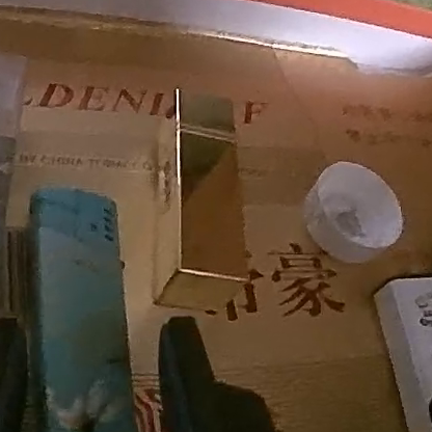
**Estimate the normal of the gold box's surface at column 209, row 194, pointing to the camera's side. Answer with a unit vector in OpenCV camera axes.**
x=0.36, y=-0.53, z=-0.77

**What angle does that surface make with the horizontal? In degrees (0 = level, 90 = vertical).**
4 deg.

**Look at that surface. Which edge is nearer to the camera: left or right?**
Left.

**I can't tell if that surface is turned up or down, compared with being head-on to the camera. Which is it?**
Up.

